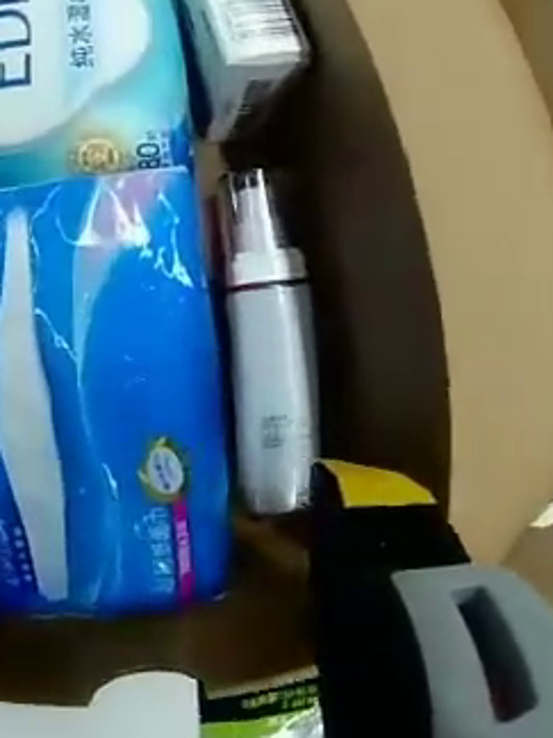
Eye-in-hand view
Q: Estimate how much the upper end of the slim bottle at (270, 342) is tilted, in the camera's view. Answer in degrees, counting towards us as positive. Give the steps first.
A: Ends: upper (244, 171); lower (280, 513)
Axis, lower to upper (right, down, forward): (-0.11, -0.99, -0.05)
Result: 0
